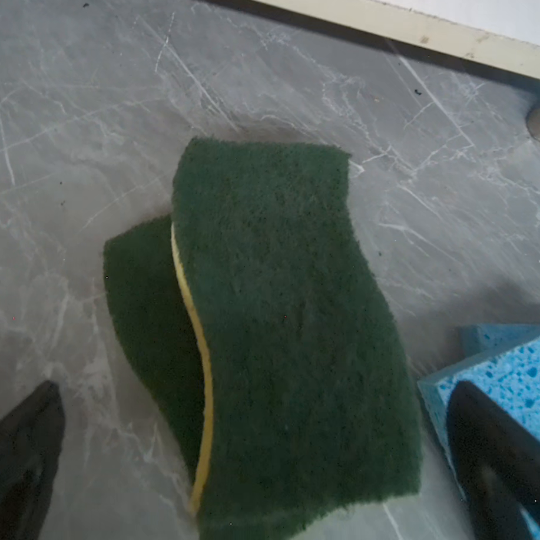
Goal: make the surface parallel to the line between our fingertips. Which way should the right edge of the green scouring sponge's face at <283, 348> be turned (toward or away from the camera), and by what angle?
Turn it 11° toward the camera

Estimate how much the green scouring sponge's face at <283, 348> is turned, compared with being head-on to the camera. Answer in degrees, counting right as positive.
15

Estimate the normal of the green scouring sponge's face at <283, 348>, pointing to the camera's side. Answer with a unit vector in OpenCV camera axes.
(0.24, -0.24, -0.94)

